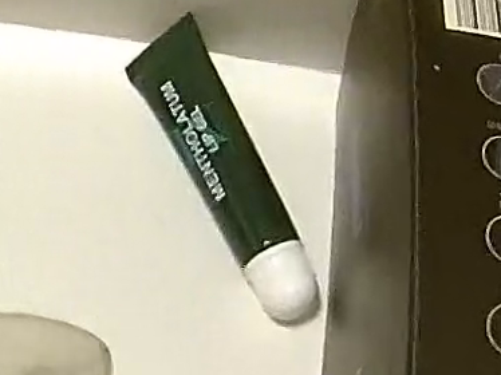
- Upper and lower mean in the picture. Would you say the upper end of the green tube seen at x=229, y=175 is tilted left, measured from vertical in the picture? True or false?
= true
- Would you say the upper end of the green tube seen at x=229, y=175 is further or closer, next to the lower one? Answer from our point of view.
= further
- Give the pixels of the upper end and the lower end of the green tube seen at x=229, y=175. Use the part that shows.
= x=149, y=34 and x=304, y=318
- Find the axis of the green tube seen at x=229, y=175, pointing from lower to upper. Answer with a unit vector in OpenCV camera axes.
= [-0.44, -0.81, 0.39]
